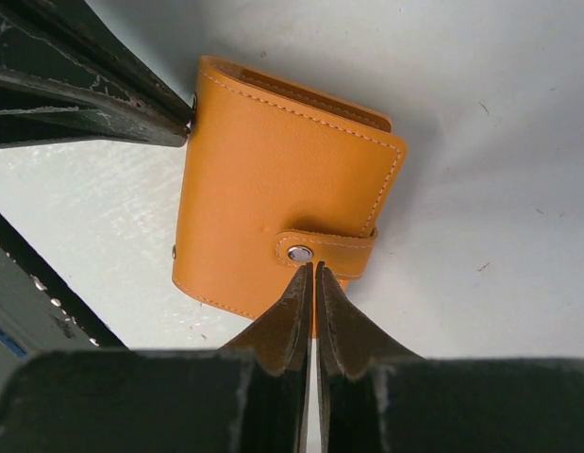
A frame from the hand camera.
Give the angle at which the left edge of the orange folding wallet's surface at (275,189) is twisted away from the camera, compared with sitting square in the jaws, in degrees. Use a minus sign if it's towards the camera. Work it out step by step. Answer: Normal (right, down, forward): x=-0.23, y=0.51, z=-0.83
Line between the fingertips: x=1.00, y=0.00, z=-0.06
Result: 10
